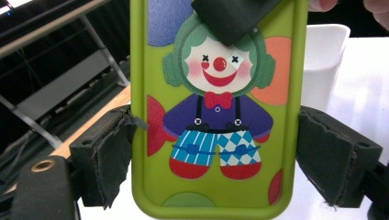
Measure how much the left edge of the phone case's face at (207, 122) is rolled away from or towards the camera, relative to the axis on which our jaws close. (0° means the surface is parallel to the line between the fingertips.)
3 deg away from the camera.

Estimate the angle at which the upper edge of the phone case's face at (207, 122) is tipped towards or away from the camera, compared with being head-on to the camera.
11 deg towards the camera.

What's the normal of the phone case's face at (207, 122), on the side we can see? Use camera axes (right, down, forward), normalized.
(-0.05, 0.13, -0.99)

